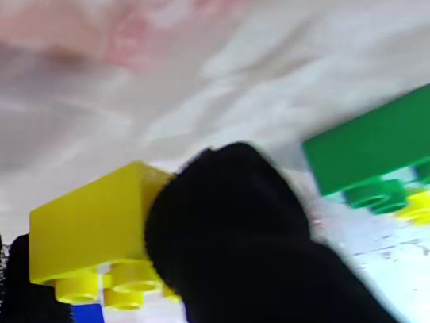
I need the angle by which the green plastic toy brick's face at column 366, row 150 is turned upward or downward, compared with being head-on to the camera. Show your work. Normal (right, down, forward): x=-0.47, y=-0.12, z=-0.88
Result: 7 degrees up
